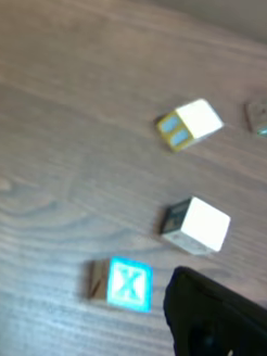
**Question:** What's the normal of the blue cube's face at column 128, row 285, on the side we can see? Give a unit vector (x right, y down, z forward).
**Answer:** x=0.44, y=-0.31, z=-0.84

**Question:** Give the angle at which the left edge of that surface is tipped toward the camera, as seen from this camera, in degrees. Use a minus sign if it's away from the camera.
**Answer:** 26

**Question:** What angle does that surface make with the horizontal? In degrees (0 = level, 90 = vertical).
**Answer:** 1 deg

